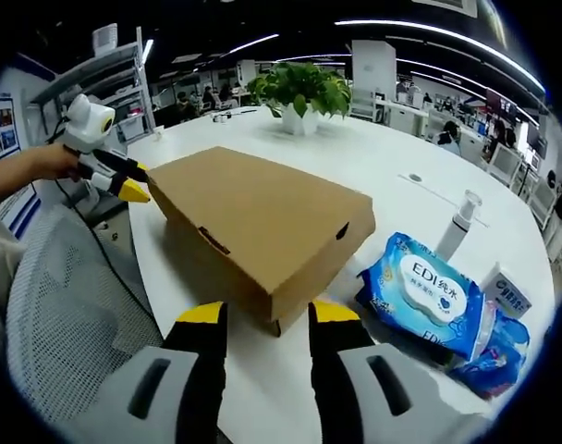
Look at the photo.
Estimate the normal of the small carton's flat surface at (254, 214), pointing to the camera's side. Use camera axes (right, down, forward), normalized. x=-0.02, y=-0.78, z=-0.62
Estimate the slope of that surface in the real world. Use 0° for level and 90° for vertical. 3 degrees
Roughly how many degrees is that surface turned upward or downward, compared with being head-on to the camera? up by 54 degrees
